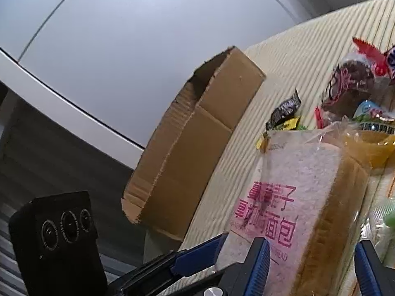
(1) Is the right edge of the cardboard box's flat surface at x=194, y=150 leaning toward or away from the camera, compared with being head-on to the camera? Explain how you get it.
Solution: Normal (right, down, forward): [0.46, 0.05, -0.89]
Result: away
